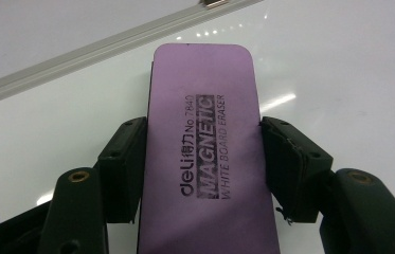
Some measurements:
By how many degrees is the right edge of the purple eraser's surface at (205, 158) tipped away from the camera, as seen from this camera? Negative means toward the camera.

7

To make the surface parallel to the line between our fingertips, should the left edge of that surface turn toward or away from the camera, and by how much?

turn it away from the camera by 1°

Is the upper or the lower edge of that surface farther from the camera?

upper

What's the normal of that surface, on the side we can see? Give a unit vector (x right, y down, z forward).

(0.08, -0.40, -0.91)

